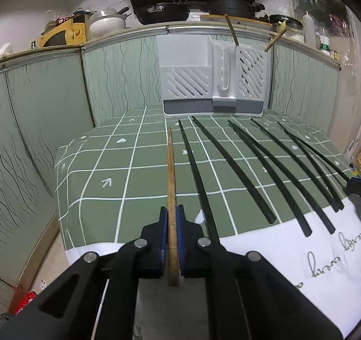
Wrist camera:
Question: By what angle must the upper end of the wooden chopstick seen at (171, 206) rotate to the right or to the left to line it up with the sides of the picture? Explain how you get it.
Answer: Ends: upper (170, 126); lower (173, 286)
Result: turn it to the right by 1 degree

